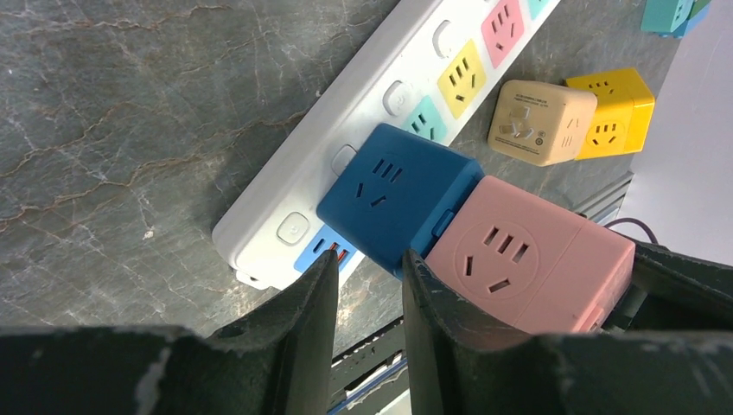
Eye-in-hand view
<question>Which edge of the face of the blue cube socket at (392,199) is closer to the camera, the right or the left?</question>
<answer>Right</answer>
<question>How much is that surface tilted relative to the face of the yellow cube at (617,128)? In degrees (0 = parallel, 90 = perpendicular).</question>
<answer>75°</answer>
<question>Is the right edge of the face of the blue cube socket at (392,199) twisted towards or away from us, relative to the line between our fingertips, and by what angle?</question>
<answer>30° towards</answer>
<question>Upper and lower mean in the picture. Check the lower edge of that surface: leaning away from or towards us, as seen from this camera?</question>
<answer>Towards</answer>
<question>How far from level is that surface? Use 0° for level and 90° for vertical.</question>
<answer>90°</answer>
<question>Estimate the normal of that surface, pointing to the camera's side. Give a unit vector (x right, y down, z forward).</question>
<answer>[-0.51, -0.43, -0.74]</answer>
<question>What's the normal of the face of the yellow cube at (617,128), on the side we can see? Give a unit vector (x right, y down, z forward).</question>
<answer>[-0.17, 0.73, -0.66]</answer>
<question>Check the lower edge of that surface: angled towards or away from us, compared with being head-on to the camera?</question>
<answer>Away</answer>
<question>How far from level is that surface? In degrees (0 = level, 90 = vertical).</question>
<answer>51°</answer>
